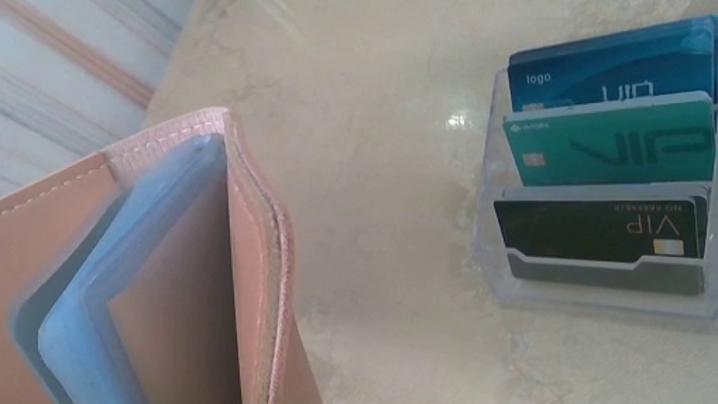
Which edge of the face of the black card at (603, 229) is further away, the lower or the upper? lower
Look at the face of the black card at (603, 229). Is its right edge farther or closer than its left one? closer
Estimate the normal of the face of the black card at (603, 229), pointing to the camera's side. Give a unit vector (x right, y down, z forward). [-0.50, 0.51, -0.70]
